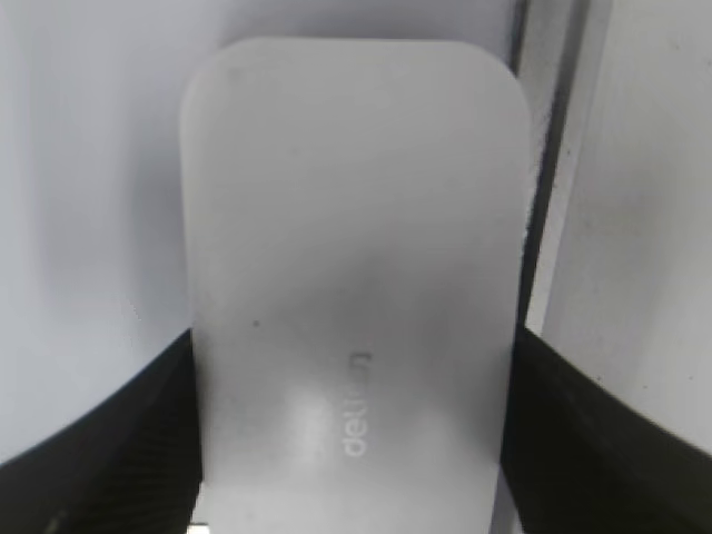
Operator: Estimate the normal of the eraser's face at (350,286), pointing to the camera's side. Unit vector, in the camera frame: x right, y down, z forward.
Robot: (0.06, 0.22, -0.97)
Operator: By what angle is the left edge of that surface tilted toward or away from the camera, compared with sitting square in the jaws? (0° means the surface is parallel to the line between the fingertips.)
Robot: Toward the camera by 2°.
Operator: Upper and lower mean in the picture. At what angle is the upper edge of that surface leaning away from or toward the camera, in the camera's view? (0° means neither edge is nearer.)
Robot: Toward the camera by 15°.
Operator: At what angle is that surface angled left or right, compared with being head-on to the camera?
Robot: Right by 3°.
